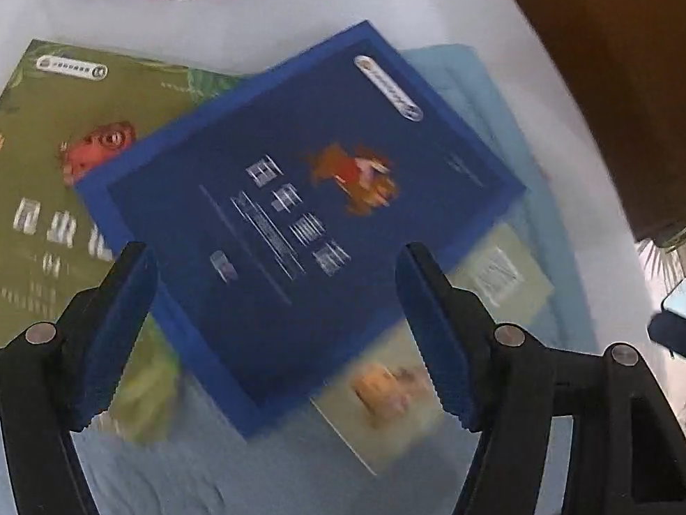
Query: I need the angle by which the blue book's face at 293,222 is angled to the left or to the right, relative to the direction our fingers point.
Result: to the right by 7°
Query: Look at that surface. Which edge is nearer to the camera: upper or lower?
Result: the lower edge
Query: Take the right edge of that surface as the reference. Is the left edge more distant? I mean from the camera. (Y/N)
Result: N
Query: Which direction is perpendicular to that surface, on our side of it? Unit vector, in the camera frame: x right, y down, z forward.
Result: (0.26, -0.18, -0.95)
